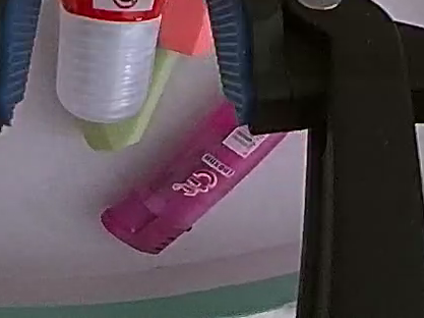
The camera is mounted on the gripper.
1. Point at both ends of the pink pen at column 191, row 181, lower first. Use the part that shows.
column 124, row 245 and column 255, row 112
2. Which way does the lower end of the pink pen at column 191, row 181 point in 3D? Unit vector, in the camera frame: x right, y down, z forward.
[-0.62, 0.73, 0.27]
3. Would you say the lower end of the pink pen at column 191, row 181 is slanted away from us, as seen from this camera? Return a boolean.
True
